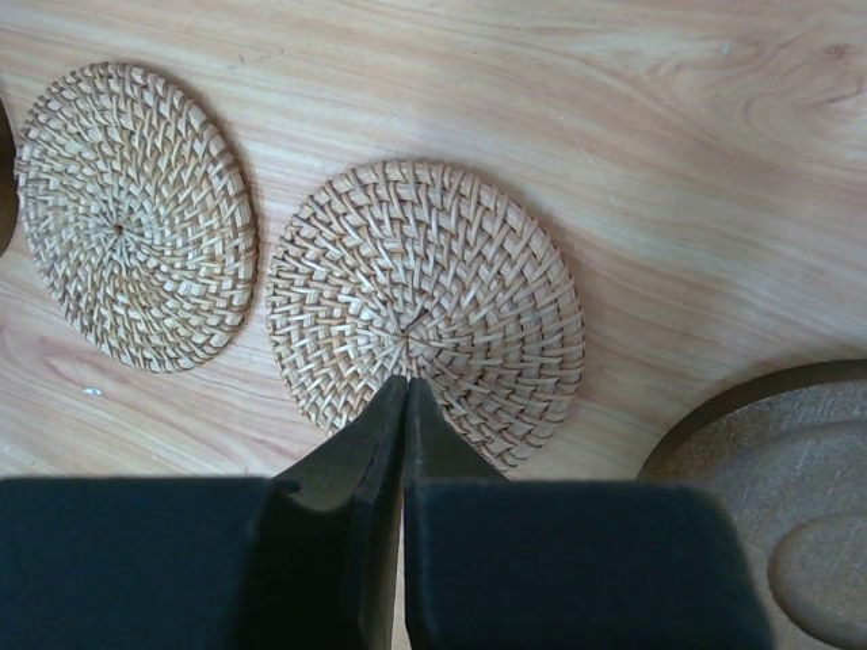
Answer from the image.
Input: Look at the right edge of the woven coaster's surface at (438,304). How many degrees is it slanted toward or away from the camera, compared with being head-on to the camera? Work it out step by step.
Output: Normal (right, down, forward): [-0.36, 0.27, -0.89]
Result: 21 degrees toward.
